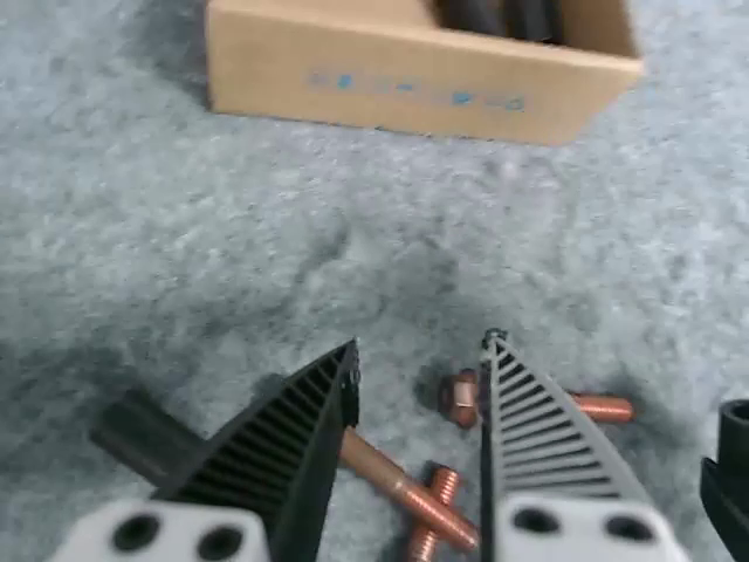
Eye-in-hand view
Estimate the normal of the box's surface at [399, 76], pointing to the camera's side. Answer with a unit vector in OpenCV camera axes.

(0.04, 0.95, -0.29)

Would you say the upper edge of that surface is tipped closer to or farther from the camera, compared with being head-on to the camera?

closer to the camera

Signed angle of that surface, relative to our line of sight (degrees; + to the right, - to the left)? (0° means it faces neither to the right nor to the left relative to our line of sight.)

6

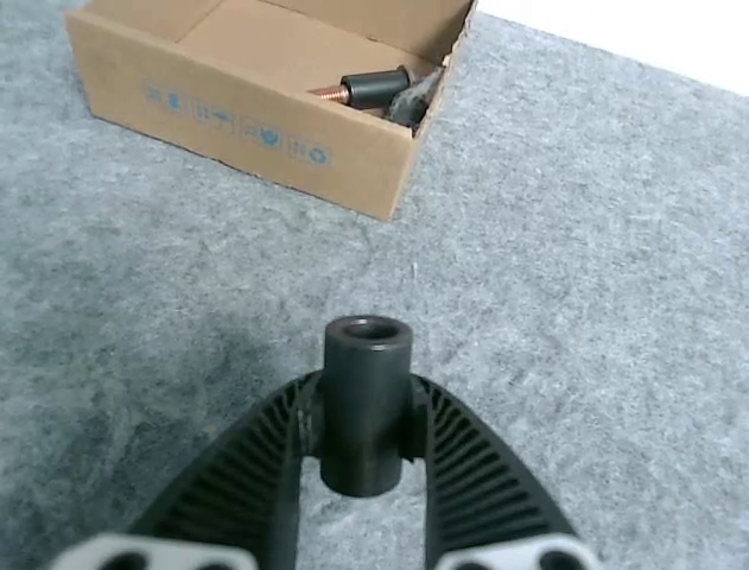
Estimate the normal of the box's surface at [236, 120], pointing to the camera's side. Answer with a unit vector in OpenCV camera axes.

(-0.30, 0.74, -0.60)

